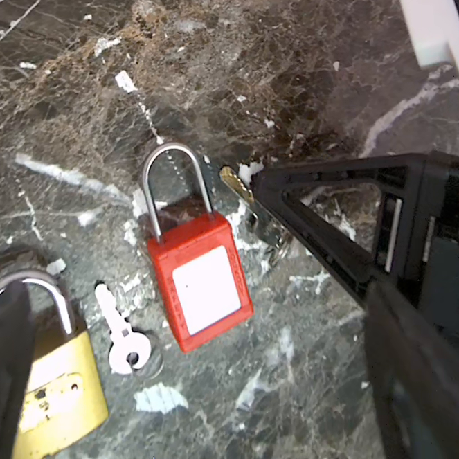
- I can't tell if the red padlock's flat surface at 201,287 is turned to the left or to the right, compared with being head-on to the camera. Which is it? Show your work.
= Normal (right, down, forward): [0.38, 0.29, -0.88]
Result: Right.
